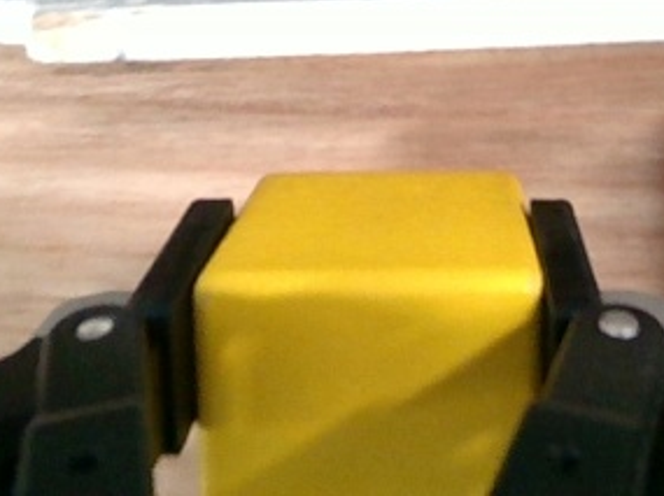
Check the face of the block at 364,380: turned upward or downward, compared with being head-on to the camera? Downward
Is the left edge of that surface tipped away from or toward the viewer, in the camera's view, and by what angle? Away from the viewer by 4 degrees
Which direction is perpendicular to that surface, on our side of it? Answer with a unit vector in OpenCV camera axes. x=-0.10, y=0.40, z=-0.91
